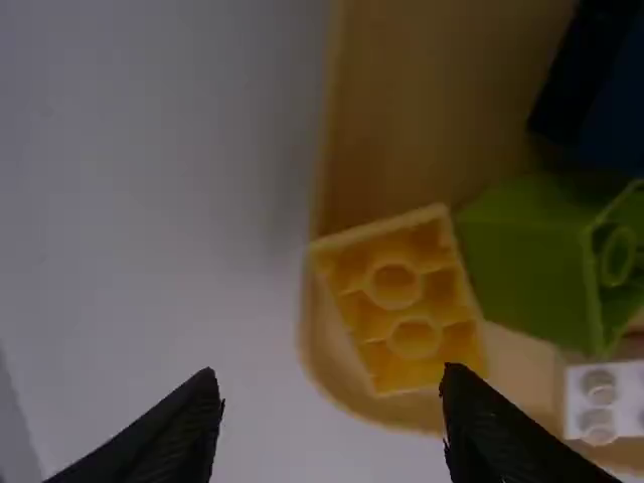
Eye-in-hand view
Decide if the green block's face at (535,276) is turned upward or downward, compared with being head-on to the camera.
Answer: Downward
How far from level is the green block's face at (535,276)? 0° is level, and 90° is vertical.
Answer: 38 degrees
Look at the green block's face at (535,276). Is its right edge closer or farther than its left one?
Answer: Closer
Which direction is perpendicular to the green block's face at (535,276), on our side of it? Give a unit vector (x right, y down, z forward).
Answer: (-0.71, 0.46, -0.54)
